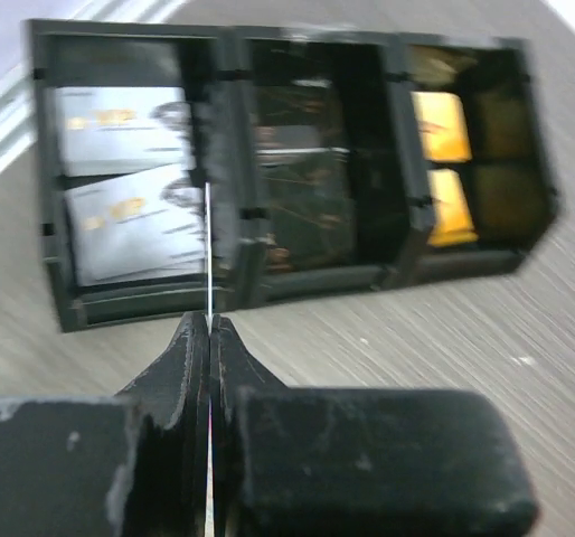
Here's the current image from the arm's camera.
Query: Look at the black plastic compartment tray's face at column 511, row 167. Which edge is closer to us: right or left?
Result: right
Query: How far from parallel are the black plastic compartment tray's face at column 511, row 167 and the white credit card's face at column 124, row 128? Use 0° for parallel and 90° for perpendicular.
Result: 85°
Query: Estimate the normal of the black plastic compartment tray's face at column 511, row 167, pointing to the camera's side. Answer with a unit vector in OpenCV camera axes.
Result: x=-0.88, y=0.13, z=-0.46
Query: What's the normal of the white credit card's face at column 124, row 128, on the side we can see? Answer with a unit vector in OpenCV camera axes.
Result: x=0.37, y=-0.03, z=-0.93
